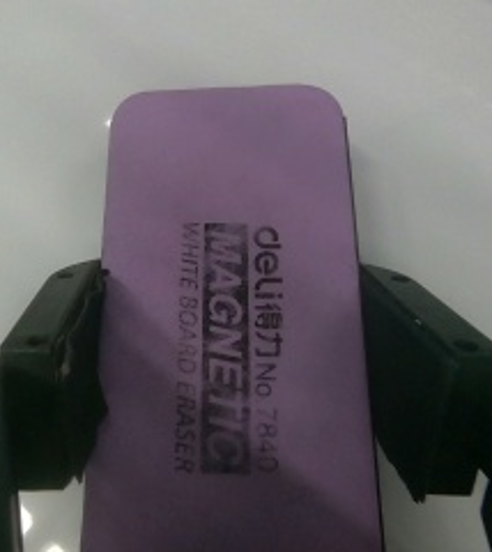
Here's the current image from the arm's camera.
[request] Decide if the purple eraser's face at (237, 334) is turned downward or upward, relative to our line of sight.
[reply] up
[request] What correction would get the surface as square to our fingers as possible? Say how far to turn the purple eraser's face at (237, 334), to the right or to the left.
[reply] turn it 8° right
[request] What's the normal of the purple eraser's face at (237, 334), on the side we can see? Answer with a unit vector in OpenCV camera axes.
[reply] x=0.03, y=-0.25, z=-0.97
